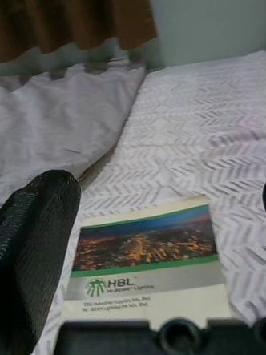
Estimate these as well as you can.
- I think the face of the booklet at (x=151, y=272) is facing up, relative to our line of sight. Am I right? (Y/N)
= Y
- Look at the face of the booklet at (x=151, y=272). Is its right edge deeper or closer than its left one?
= Closer.
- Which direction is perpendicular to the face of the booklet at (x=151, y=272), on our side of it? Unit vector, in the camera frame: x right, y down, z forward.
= [-0.24, -0.75, -0.61]
